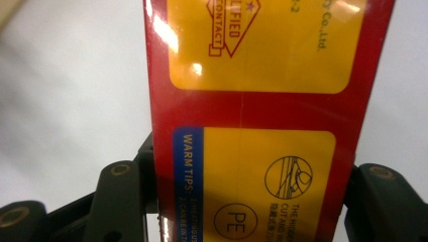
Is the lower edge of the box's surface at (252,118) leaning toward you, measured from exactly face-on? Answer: Nope.
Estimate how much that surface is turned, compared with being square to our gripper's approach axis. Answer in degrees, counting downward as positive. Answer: 1
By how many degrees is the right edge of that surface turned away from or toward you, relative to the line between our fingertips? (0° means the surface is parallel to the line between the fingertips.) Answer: Toward me by 3°.
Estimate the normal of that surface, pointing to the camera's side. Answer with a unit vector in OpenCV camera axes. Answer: x=-0.04, y=0.33, z=-0.94
